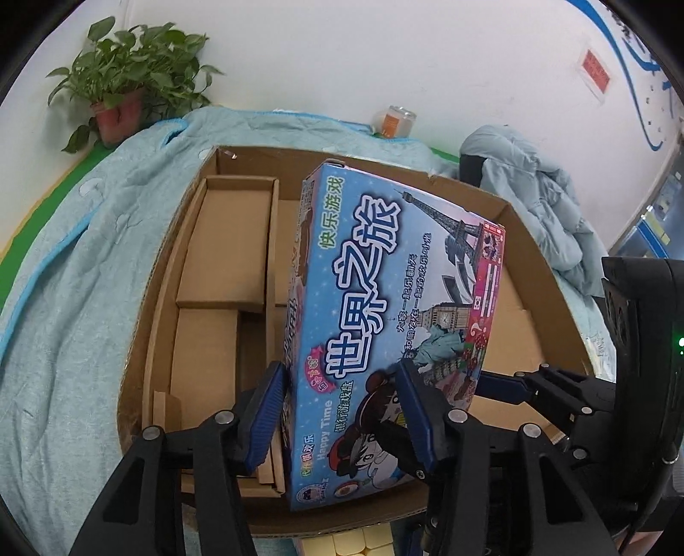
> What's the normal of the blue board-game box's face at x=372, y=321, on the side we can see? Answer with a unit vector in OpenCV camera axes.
x=0.37, y=0.11, z=-0.92
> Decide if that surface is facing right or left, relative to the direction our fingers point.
right
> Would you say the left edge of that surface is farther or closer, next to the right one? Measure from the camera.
closer
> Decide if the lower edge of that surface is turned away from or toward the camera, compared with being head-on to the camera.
away from the camera
